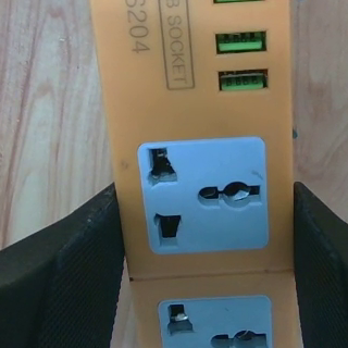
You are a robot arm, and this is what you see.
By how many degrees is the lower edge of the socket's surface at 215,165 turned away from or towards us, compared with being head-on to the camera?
Away by 22 deg.
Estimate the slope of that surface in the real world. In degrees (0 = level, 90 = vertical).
0 deg.
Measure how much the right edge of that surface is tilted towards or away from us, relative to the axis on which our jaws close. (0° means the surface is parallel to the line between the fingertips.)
Away by 1 deg.
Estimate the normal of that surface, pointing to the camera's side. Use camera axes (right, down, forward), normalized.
[-0.09, 0.38, -0.92]
